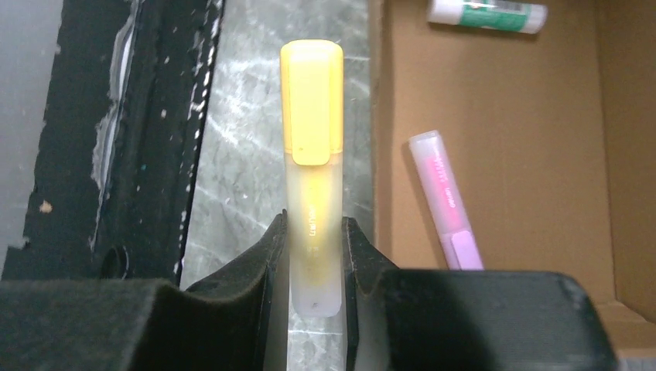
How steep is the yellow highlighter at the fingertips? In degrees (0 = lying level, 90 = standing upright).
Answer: 21 degrees
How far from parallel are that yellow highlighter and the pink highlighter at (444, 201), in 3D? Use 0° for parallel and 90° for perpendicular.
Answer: 28 degrees
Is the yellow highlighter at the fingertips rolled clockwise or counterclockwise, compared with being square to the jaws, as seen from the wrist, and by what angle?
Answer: counterclockwise by 1 degree
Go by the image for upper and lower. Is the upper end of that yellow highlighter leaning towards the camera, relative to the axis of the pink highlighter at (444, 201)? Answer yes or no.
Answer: yes
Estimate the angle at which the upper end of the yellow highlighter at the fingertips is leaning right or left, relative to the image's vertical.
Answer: left by 2 degrees
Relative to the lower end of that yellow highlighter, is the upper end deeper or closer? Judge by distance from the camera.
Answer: closer
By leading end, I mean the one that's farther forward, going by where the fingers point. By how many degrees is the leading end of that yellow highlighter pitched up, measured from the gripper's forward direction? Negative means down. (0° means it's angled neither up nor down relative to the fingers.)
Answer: 58
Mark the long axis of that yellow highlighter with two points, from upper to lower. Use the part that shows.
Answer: (309, 40) and (319, 317)
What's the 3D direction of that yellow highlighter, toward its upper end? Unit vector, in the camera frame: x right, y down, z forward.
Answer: x=-0.02, y=-0.95, z=-0.31
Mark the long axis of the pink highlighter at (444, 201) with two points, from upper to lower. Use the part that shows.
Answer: (423, 133) and (466, 272)
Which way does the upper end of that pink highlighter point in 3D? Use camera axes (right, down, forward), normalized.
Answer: x=-0.27, y=-0.96, z=0.09
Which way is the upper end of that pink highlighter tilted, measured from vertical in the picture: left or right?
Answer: left
